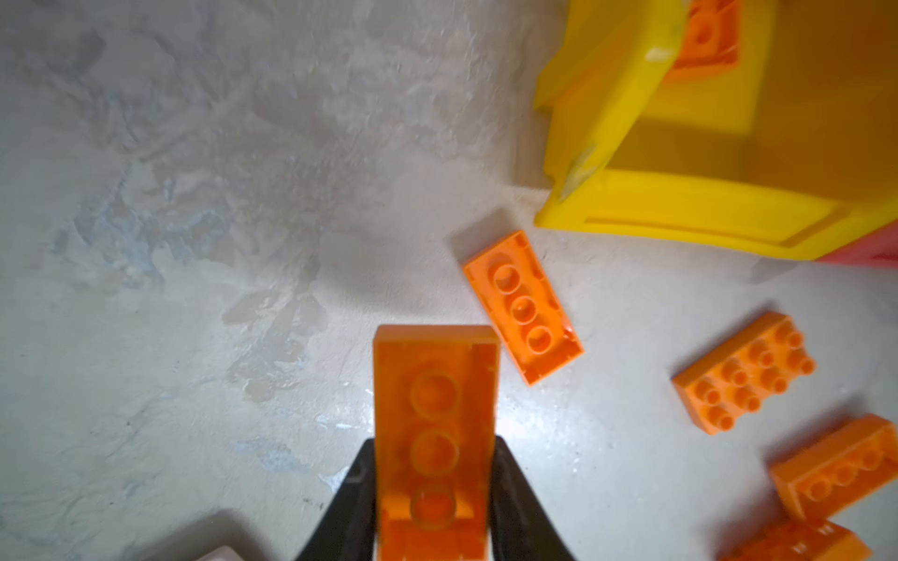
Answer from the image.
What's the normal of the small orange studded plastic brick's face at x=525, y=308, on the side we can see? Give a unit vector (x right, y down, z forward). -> (0.10, 0.10, -0.99)
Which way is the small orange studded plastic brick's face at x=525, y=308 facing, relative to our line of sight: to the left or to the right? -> Right
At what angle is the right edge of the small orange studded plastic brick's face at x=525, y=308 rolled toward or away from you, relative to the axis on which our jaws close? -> Away by 2°
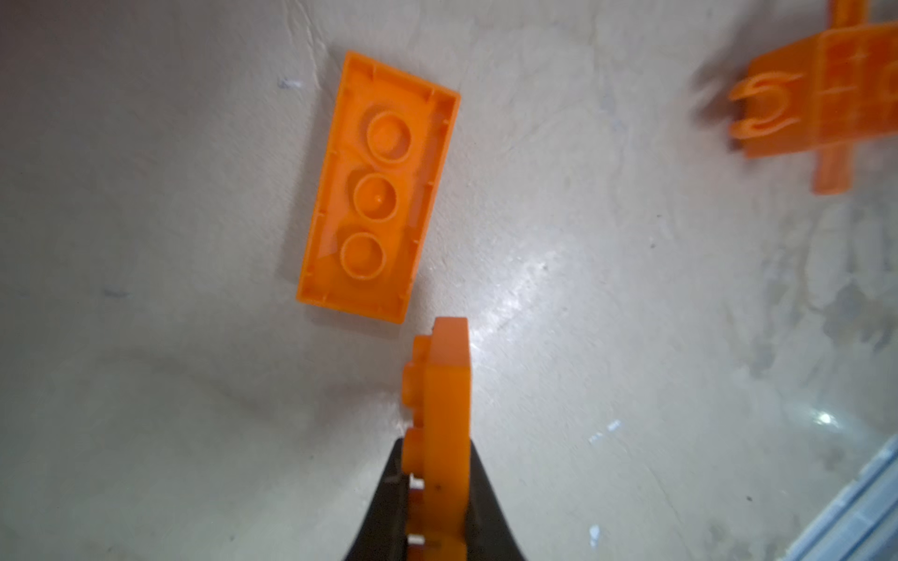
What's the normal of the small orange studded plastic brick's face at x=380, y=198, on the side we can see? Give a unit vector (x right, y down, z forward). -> (0.23, 0.20, -0.95)
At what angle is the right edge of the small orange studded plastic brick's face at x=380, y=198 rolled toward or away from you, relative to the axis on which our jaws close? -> Away by 9°
